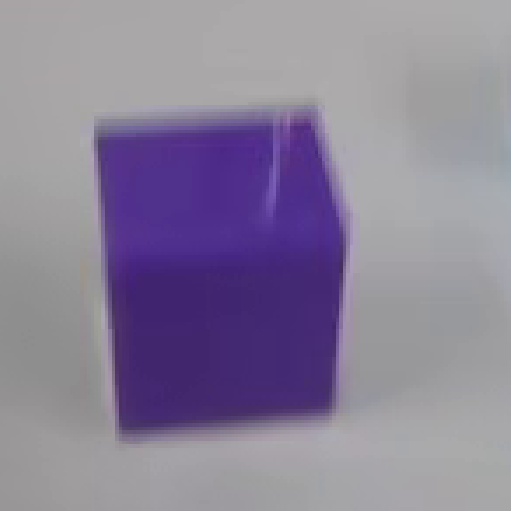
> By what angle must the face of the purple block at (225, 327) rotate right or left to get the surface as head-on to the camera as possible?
turn it left by 5°
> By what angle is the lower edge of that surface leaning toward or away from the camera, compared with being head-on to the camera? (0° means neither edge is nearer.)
away from the camera by 37°
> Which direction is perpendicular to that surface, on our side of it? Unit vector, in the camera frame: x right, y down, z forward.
(0.09, 0.56, -0.82)
